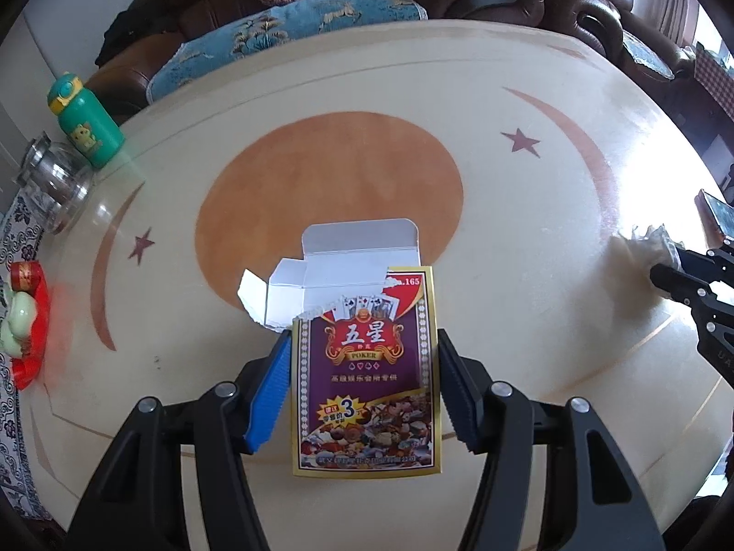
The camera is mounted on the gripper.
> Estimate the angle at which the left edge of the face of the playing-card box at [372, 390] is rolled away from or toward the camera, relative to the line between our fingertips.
Away by 4 degrees.
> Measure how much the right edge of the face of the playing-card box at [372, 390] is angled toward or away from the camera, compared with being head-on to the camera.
Toward by 2 degrees.
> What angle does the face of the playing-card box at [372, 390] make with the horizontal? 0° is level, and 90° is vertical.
4 degrees.
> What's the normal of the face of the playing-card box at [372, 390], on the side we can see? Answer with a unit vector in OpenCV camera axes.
(-0.05, -0.35, -0.94)
